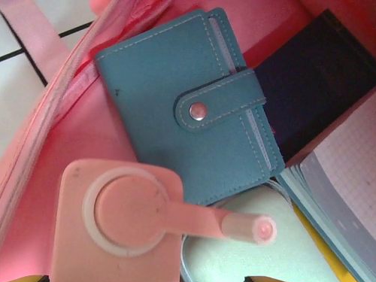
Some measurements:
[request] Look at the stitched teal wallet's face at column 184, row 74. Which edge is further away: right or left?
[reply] right
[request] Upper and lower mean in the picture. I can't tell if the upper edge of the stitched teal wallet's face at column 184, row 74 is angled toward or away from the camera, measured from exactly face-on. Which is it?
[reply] away
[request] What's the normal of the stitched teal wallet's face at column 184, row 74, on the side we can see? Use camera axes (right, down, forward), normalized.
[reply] (0.19, -0.12, -0.97)
